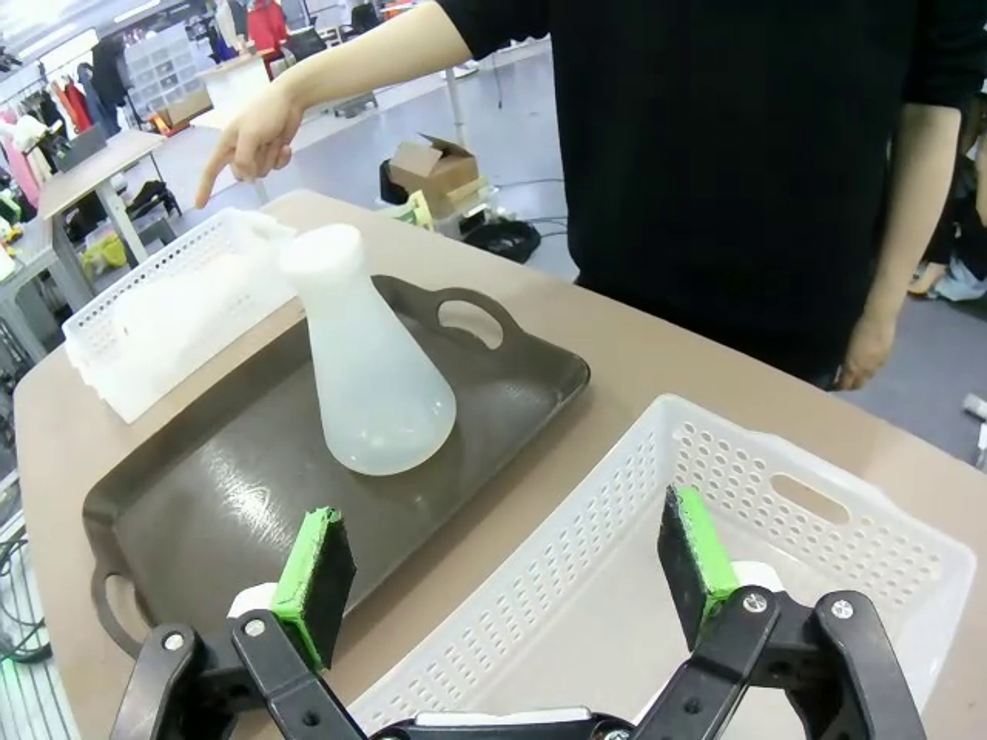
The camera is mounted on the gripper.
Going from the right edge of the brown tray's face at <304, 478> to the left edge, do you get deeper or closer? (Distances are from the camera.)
deeper

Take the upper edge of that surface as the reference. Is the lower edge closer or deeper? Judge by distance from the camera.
closer

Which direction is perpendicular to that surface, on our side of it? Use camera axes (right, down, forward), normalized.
(-0.17, -0.72, -0.67)

